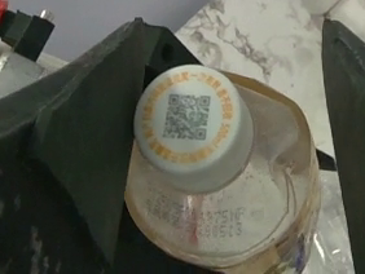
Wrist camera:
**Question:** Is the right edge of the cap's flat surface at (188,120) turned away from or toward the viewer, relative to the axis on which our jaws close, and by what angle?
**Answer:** 1 deg toward

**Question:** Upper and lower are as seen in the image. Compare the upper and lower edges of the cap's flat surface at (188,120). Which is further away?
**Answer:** upper

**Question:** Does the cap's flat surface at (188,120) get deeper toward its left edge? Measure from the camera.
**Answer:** yes

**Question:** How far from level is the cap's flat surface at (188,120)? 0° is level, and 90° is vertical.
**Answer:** 30 deg

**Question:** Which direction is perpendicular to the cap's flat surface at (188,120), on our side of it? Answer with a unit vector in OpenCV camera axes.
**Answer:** x=-0.16, y=-0.19, z=-0.97

